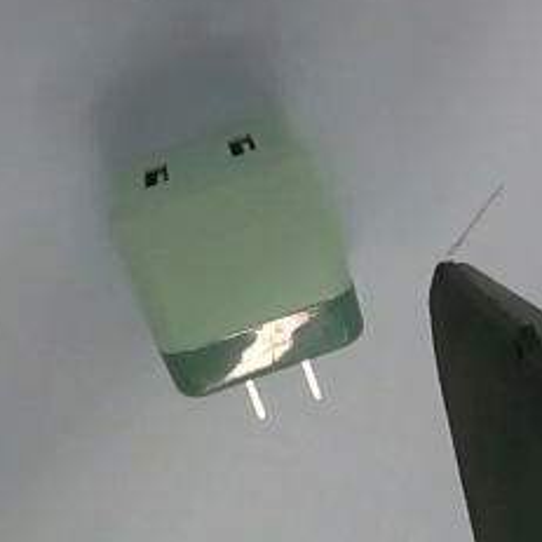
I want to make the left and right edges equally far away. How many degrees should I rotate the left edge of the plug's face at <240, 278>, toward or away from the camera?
turn it 6° away from the camera

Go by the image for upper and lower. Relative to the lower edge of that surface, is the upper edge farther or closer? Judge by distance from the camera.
closer

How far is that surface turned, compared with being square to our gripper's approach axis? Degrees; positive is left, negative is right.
-5

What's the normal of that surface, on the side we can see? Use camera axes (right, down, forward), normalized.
[0.13, 0.27, -0.95]

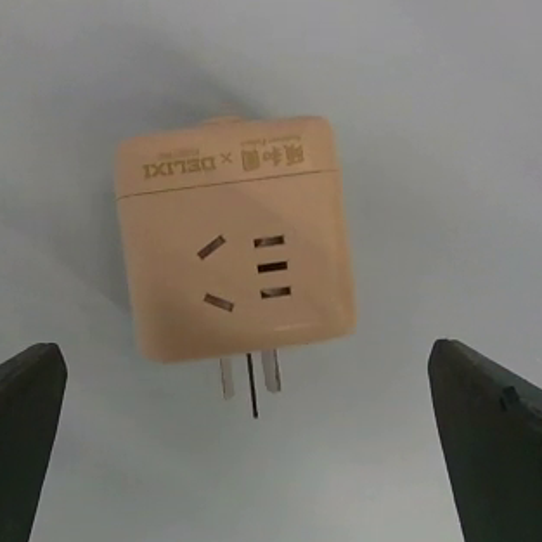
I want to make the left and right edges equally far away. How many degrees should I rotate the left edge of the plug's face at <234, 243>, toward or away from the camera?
turn it 2° away from the camera

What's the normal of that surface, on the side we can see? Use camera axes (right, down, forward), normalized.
[0.08, 0.05, -1.00]

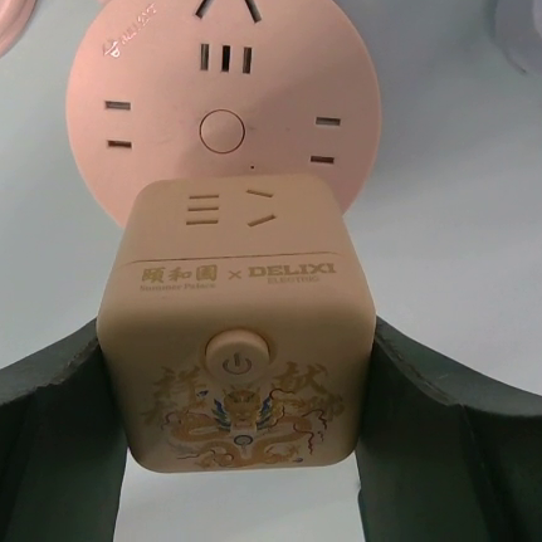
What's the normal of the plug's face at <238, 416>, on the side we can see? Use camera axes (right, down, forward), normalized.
[0.10, 0.50, -0.86]

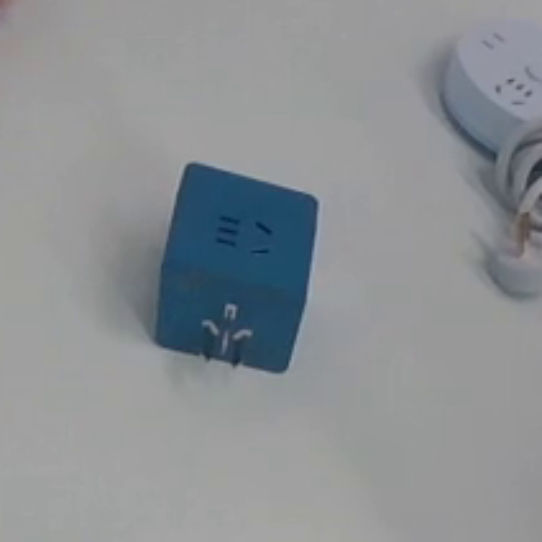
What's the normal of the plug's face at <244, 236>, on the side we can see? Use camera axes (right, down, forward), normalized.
[0.16, -0.60, -0.78]

